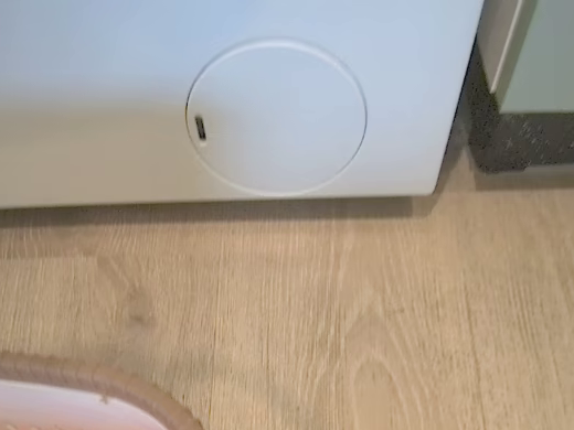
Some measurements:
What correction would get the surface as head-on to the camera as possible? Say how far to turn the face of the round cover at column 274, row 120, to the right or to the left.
Turn it 1° to the left.
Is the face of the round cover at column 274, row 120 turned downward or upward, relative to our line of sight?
Downward.
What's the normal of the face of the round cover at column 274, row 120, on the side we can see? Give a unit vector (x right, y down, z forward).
[0.02, 0.77, -0.64]
